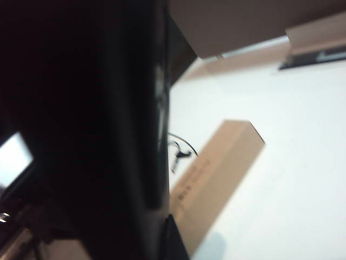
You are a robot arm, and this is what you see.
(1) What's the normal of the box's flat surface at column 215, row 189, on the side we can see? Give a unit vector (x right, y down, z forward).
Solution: x=0.50, y=0.06, z=-0.87
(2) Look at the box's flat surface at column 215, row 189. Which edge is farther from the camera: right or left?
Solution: right
